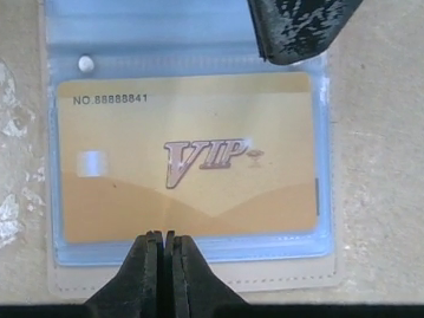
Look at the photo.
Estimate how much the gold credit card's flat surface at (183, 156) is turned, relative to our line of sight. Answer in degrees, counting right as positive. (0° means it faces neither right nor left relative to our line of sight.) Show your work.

Normal (right, down, forward): (0.13, 0.07, -0.99)
Result: 4

